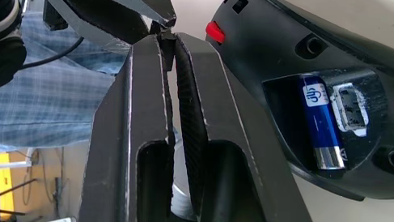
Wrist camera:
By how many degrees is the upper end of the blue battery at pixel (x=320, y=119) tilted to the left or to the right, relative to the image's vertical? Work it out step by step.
Ends: upper (x=309, y=74); lower (x=333, y=169)
Result: 14° left

